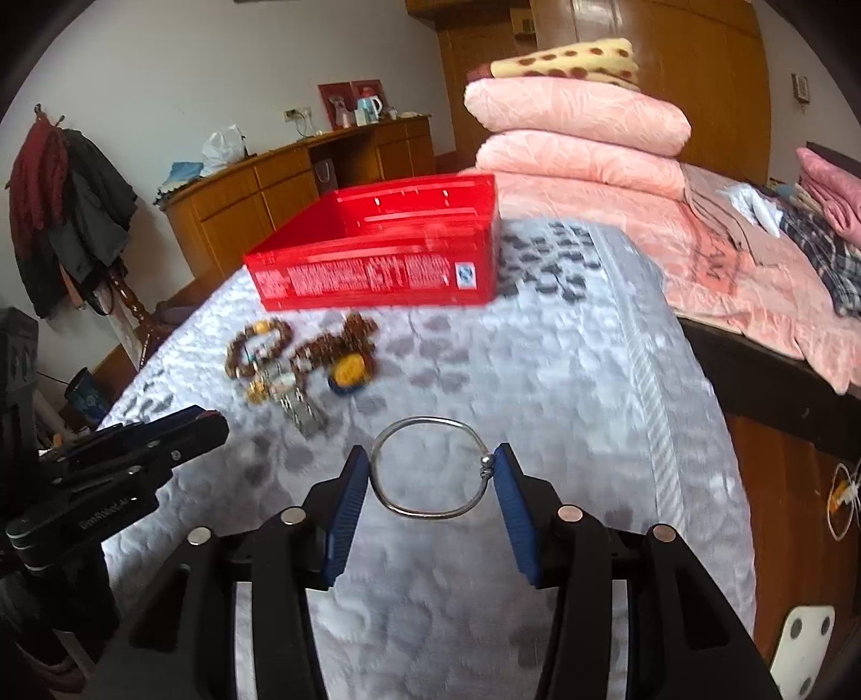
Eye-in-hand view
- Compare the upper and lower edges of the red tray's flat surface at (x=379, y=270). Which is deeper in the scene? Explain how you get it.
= Normal (right, down, forward): x=-0.19, y=0.65, z=-0.74
Result: The lower edge.
